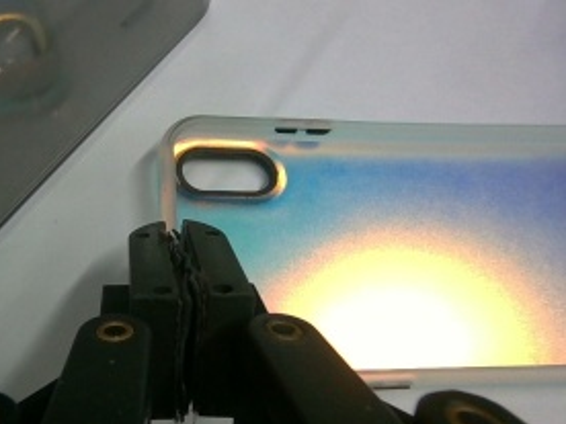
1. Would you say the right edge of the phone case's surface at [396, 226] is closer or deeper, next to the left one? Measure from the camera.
deeper
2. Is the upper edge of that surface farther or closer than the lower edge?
farther
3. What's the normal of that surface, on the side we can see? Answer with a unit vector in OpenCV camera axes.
[0.32, -0.46, -0.83]
